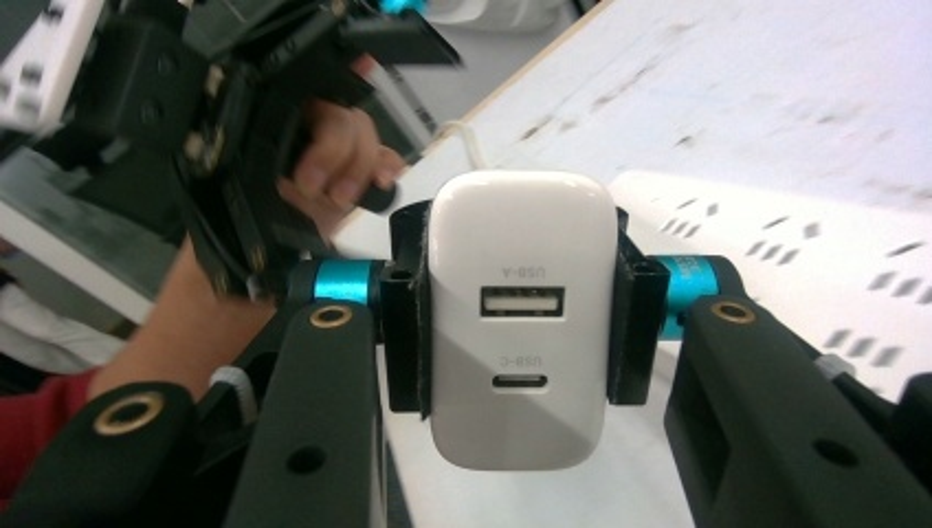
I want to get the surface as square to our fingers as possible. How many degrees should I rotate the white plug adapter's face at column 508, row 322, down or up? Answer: Turn it 6 degrees down.
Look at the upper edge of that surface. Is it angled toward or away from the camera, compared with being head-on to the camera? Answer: Toward the camera.
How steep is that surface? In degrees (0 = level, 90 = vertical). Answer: 68 degrees.
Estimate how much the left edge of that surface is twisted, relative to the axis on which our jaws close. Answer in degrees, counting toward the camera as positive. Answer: -2
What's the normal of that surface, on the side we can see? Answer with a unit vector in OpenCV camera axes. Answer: x=-0.04, y=0.21, z=-0.98
